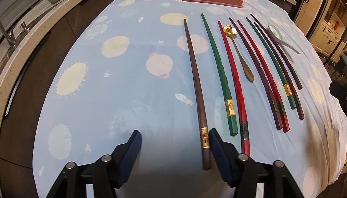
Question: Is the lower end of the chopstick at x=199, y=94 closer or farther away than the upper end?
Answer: closer

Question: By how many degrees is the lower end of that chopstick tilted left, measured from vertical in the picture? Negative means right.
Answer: -9

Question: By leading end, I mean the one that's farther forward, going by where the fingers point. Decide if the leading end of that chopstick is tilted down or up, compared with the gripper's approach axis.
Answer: up

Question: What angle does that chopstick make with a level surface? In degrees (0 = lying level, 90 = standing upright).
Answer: 1 degree

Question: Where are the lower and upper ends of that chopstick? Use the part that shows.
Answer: x=207, y=169 and x=184, y=19

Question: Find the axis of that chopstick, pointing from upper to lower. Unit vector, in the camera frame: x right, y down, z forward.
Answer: [0.04, 0.88, -0.47]

